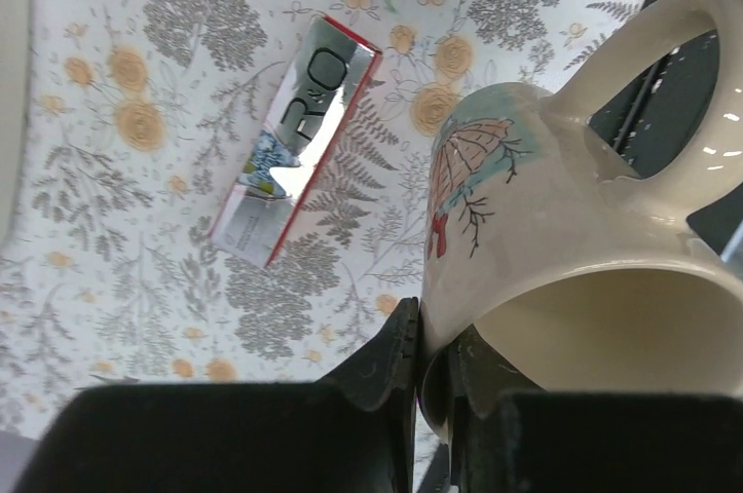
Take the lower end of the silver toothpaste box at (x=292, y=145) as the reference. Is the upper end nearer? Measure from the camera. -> Yes
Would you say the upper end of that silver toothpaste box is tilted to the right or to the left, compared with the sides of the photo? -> Right
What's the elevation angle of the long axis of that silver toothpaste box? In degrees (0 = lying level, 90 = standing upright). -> 0°
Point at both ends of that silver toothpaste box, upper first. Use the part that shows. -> (x=349, y=29) and (x=237, y=257)
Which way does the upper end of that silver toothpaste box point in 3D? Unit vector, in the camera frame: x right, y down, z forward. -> (0.48, -0.79, -0.38)
